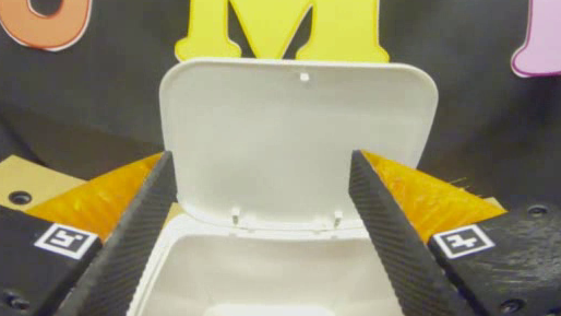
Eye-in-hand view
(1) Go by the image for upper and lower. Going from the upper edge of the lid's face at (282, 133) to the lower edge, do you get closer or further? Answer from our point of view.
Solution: further
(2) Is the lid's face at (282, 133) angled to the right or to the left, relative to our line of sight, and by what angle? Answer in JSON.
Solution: {"direction": "none", "degrees": 0}
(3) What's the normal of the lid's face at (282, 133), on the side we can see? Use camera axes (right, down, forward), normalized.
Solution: x=0.00, y=0.66, z=-0.75
